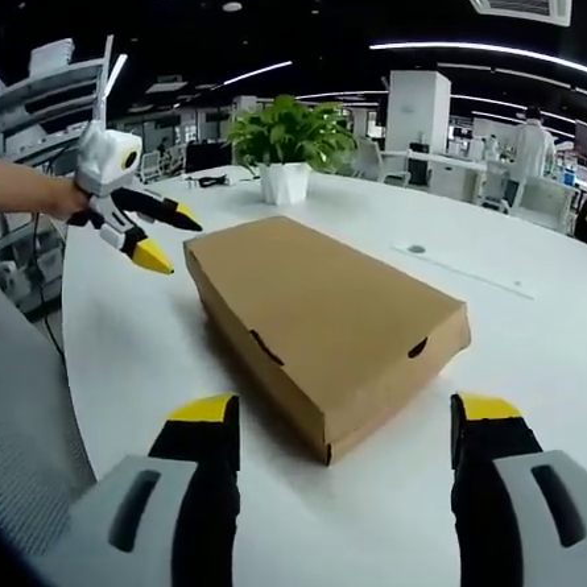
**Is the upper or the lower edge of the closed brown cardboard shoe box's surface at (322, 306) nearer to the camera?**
Lower

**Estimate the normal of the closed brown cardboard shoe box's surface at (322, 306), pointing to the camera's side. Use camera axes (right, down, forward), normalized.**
[-0.08, -0.82, -0.56]

